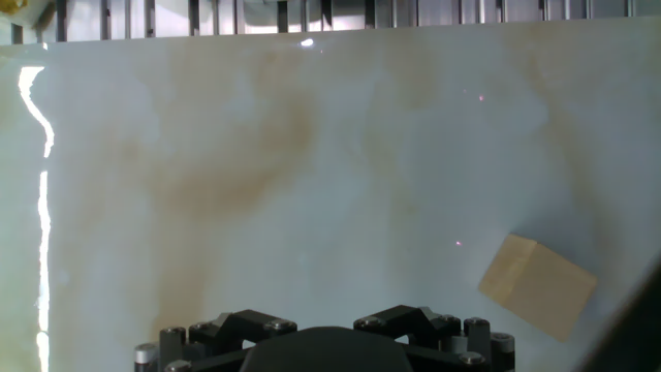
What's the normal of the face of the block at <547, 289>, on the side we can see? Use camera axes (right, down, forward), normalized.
(-0.01, -0.02, -1.00)

